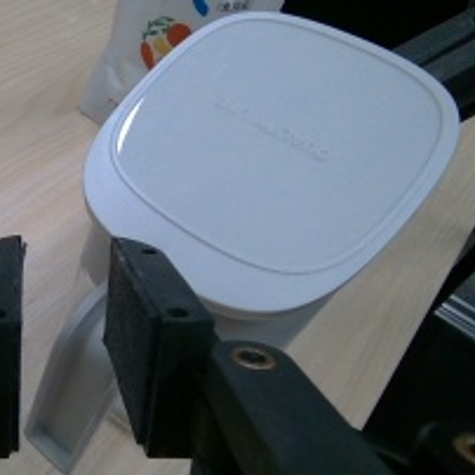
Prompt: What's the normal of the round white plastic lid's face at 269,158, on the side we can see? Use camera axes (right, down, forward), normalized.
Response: x=0.13, y=-0.46, z=-0.88

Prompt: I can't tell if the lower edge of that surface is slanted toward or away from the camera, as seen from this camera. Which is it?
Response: toward the camera

